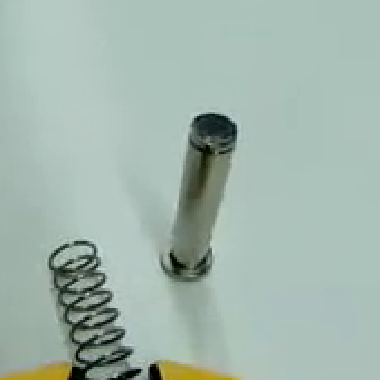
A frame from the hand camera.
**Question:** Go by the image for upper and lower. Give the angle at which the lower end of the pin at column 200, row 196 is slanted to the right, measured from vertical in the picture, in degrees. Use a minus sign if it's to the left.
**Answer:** -11

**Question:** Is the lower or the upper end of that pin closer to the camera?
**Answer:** upper

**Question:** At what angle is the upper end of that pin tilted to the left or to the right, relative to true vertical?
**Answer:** 0 degrees

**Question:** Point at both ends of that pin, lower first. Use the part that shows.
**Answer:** column 182, row 278 and column 215, row 113

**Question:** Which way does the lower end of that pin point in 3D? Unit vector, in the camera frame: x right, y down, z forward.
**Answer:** [-0.11, 0.64, 0.76]

